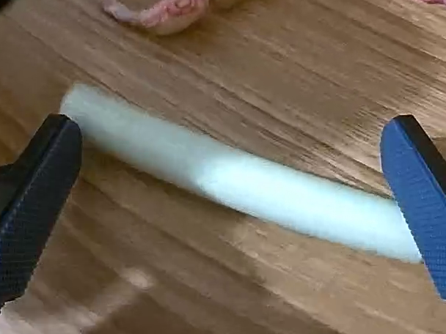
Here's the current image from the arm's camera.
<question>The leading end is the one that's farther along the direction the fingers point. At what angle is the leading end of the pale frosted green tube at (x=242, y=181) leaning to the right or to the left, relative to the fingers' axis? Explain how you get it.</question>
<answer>Ends: left (x=63, y=100); right (x=428, y=243)
Axis, right to left (right, down, forward): [-0.91, -0.38, 0.15]
Fingers: [0.01, -0.58, 0.82]
Result: Left by 70°</answer>
